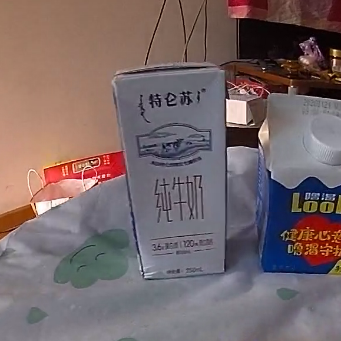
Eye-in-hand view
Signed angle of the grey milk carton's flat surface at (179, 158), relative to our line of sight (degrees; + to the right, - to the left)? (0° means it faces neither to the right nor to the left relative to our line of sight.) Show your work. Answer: Normal (right, down, forward): (0.03, 0.39, -0.92)
Result: 3
